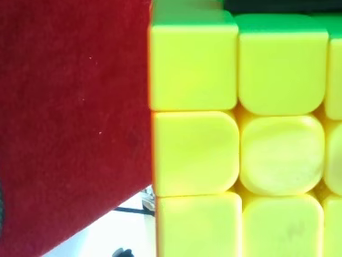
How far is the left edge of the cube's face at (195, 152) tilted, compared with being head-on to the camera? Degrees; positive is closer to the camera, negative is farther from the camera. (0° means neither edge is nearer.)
6

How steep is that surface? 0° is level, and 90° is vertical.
48°

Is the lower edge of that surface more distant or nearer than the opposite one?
more distant

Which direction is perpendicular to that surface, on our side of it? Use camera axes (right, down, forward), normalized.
(0.05, 0.45, -0.89)

